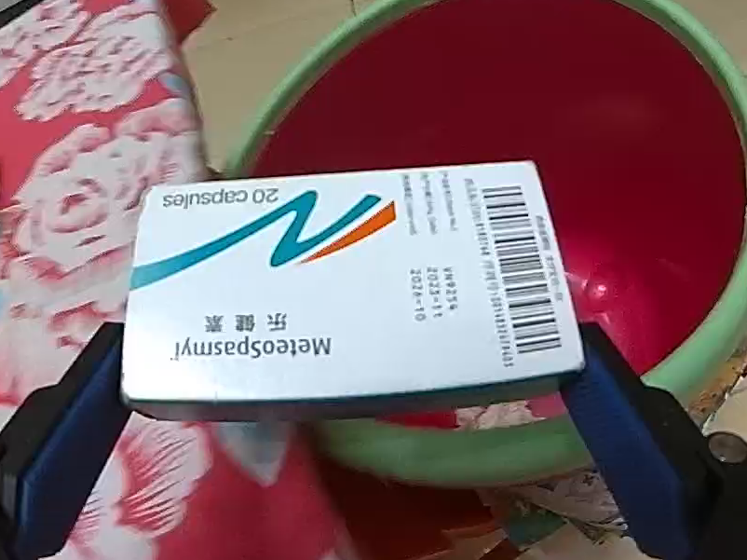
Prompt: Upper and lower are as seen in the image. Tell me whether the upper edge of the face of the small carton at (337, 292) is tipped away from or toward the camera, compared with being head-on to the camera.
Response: Away.

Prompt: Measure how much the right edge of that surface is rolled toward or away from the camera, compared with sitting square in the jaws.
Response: 1° toward.

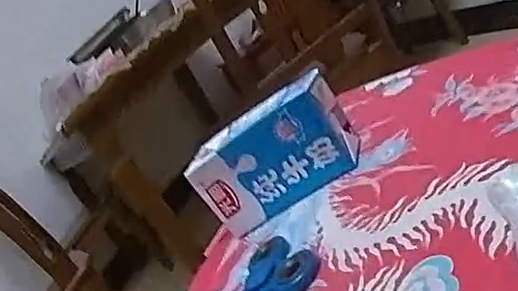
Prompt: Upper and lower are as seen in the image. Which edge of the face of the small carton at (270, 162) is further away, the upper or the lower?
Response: Lower.

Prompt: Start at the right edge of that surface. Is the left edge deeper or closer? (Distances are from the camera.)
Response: Deeper.

